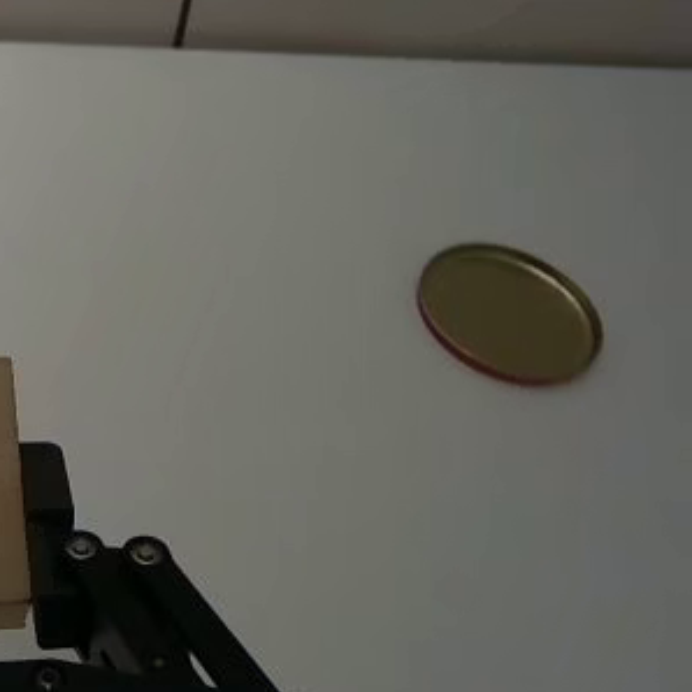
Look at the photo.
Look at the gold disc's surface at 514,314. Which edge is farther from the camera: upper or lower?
Upper
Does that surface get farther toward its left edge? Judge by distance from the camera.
No
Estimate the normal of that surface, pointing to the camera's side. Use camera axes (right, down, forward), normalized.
(0.32, -0.53, -0.78)
